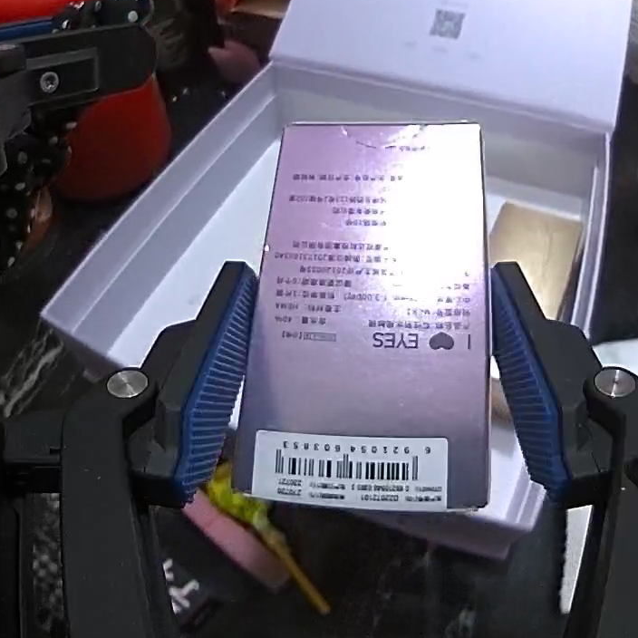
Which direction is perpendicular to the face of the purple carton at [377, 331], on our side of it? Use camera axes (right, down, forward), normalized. x=-0.16, y=-0.27, z=-0.95
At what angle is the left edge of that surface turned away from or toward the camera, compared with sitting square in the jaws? Away by 5°.
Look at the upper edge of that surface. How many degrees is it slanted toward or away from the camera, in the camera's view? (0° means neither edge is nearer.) Away by 14°.
